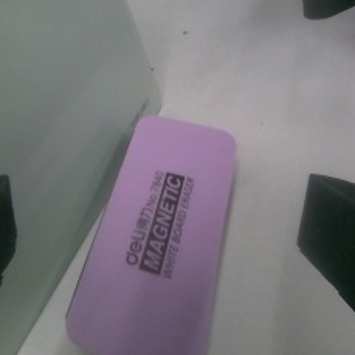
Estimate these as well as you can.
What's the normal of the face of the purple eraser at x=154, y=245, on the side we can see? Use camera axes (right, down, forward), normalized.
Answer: (0.14, -0.49, -0.86)
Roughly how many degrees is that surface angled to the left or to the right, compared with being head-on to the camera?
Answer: to the right by 5°
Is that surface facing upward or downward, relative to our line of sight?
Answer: upward
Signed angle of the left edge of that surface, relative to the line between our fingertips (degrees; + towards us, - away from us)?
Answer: 0
